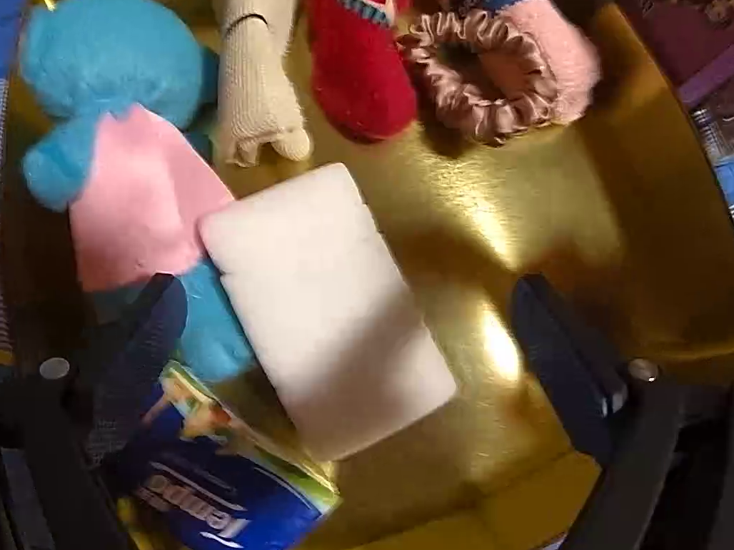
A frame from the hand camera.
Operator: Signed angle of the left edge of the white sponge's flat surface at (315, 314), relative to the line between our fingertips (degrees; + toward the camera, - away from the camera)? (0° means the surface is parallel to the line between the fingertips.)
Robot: 9
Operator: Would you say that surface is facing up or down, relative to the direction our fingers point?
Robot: up
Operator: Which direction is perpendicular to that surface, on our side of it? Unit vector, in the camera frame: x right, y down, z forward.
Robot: (0.22, 0.01, -0.98)
